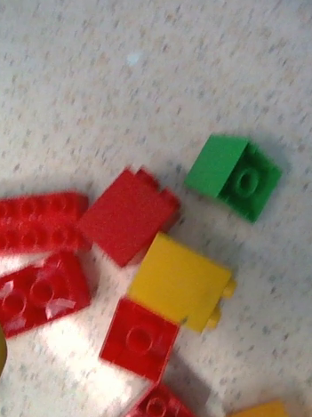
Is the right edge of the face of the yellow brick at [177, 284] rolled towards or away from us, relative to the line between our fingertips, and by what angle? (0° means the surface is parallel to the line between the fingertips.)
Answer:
towards by 7°
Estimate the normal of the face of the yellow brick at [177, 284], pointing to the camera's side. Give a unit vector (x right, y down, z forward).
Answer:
(-0.17, -0.12, -0.98)
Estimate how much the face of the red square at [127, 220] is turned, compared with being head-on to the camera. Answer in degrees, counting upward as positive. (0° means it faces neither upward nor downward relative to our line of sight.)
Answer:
4
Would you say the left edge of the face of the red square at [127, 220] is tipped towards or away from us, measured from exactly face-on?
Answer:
away
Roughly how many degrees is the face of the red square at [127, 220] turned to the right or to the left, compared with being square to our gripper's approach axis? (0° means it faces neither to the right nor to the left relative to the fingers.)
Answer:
left by 9°
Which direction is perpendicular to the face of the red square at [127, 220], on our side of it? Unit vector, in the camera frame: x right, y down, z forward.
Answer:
(-0.18, -0.10, -0.98)
